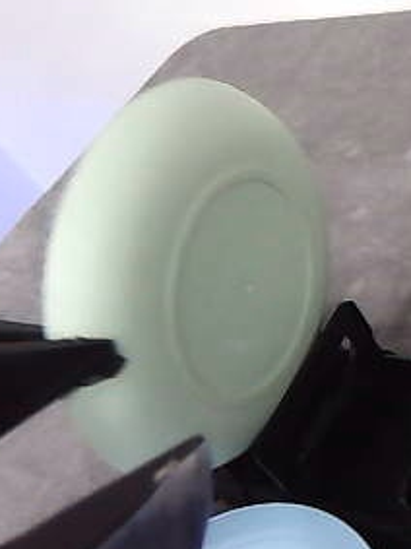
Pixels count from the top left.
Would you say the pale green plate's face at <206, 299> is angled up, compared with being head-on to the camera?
No
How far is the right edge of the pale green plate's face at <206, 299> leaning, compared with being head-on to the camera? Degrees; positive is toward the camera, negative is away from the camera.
-44
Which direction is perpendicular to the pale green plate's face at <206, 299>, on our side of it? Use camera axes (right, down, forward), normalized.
[0.68, 0.15, -0.72]
